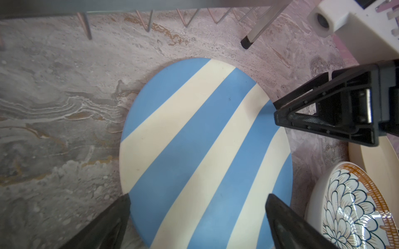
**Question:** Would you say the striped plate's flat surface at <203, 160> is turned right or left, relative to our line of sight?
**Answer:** right

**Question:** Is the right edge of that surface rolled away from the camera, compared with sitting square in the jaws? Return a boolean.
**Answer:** true

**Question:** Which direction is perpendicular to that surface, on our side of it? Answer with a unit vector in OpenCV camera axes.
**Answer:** (0.44, -0.23, -0.87)

